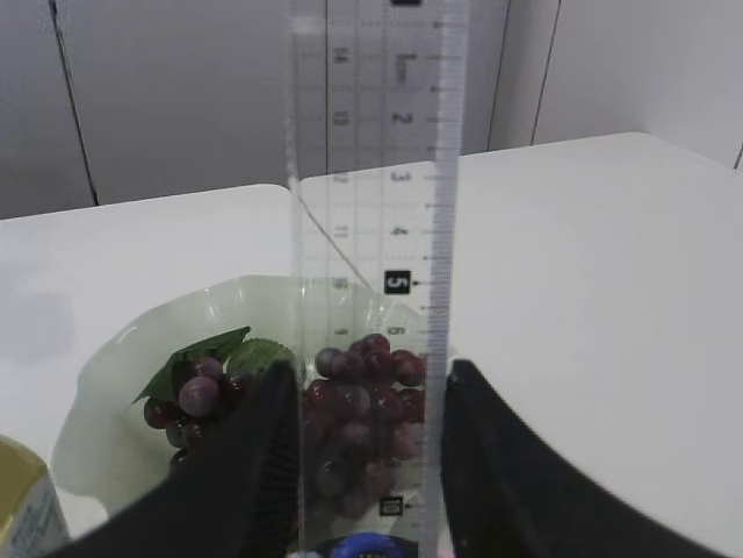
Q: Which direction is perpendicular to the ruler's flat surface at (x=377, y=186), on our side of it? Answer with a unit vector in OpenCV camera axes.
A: x=-0.04, y=0.27, z=-0.96
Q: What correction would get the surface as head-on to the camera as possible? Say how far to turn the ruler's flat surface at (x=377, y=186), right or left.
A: turn it right by 2°
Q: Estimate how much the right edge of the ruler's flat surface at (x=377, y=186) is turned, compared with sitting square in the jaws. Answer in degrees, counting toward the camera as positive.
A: 4
